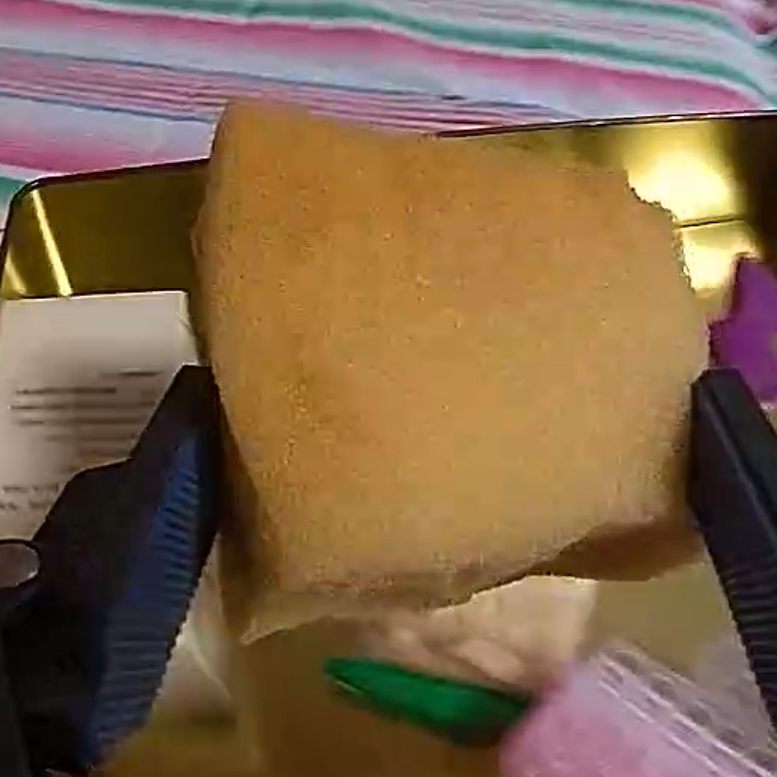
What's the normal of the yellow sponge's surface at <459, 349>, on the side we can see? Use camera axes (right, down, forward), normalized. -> (0.28, -0.38, -0.88)
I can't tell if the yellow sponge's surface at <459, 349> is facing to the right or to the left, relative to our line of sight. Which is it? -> Right.
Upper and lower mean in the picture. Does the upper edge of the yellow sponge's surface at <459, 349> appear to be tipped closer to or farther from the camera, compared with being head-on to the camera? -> Farther.
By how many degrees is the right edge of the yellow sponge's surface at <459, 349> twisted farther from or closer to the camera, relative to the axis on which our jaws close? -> Farther by 19 degrees.
